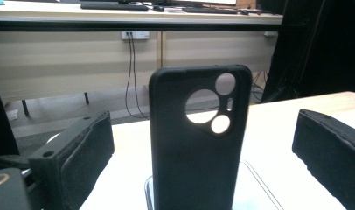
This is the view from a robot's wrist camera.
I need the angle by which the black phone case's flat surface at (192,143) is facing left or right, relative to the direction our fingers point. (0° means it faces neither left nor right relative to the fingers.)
19° right

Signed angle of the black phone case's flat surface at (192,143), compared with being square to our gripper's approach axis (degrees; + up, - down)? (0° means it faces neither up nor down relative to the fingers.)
-1

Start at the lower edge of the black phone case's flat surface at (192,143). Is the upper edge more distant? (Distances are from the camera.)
no

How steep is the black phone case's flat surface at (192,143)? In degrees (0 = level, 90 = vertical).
74°

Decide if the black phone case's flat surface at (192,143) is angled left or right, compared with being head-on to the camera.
right

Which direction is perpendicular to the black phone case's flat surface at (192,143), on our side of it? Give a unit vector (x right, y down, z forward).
(0.29, 0.32, -0.90)

